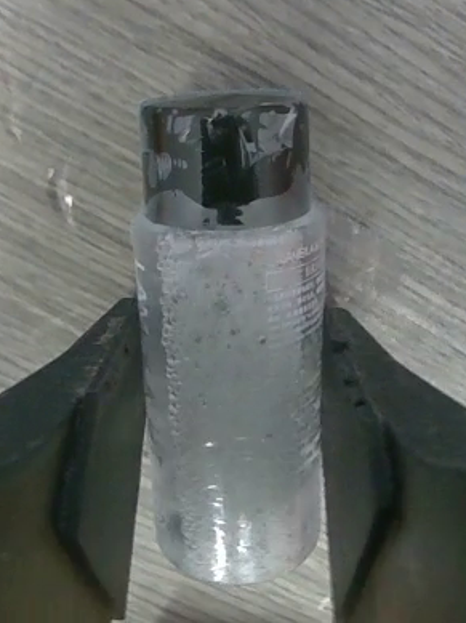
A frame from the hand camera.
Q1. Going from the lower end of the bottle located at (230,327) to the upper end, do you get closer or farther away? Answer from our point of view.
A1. Closer.

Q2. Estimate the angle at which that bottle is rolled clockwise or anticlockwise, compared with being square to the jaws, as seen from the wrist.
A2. 3° anticlockwise.

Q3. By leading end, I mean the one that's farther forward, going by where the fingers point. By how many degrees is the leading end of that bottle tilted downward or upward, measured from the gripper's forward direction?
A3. 56° up.

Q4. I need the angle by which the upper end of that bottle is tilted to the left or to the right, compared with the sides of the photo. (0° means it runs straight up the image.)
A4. 2° left.

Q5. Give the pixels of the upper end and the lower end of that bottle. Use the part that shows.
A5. (220,91) and (241,583)

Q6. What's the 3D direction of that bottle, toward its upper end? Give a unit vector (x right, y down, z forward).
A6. (-0.04, -0.93, -0.36)

